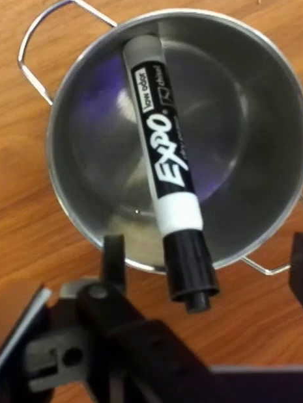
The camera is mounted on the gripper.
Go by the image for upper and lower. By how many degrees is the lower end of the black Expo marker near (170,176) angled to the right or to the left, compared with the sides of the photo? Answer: 12 degrees to the right
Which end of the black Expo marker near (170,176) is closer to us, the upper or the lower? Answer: The lower end
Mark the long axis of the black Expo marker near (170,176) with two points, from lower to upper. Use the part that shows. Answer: (198,311) and (141,36)
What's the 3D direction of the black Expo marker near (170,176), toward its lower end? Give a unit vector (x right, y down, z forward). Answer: [0.18, 0.95, -0.26]
